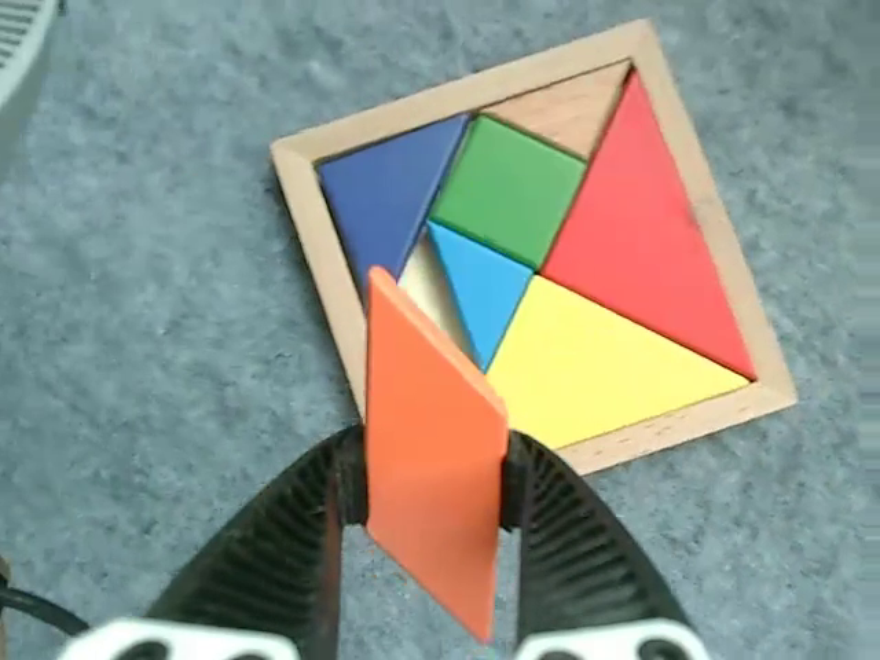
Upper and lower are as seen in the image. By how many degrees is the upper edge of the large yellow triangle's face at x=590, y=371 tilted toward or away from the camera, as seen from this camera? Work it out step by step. Normal (right, down, forward): (-0.01, -0.07, -1.00)
Result: 0 degrees.
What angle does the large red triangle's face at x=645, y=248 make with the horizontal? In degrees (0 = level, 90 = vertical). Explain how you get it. Normal (right, down, forward): (0.00, -0.09, -1.00)
Up: (-0.02, -0.09, -1.00)
Result: 1 degree.
